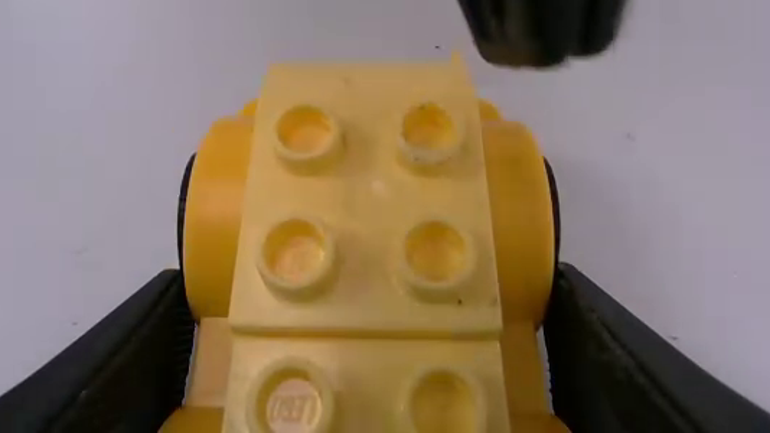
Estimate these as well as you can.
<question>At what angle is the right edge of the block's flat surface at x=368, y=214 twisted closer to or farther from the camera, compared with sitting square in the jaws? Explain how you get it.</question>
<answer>Normal (right, down, forward): (0.02, -0.36, -0.93)
Line between the fingertips: (1.00, -0.01, 0.03)
Result: 0°</answer>
